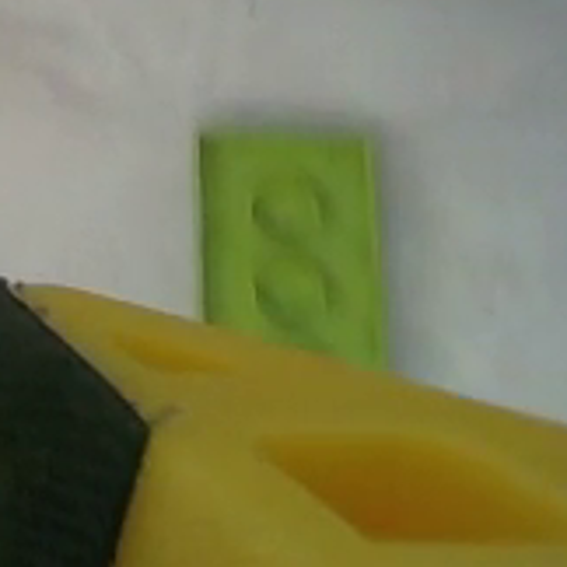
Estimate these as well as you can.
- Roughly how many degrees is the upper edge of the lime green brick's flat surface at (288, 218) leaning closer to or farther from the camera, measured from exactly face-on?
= Farther from the camera by 6 degrees.
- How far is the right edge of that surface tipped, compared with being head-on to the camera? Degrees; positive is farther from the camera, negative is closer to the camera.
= 1
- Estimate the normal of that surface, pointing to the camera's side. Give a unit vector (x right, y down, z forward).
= x=0.01, y=-0.06, z=-1.00
